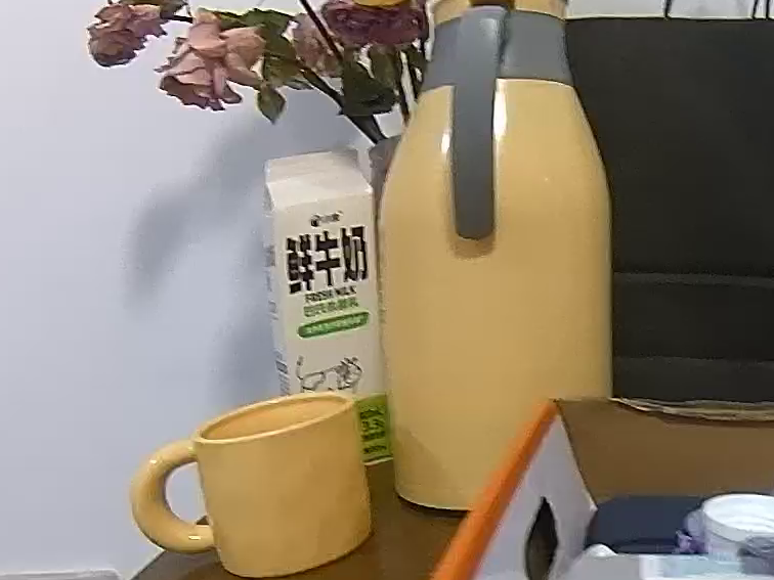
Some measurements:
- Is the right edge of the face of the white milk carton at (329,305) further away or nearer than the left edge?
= further away
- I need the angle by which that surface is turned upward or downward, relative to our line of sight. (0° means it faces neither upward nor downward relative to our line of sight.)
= down by 1°
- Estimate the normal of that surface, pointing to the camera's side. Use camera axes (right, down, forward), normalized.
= x=0.22, y=0.01, z=-0.98
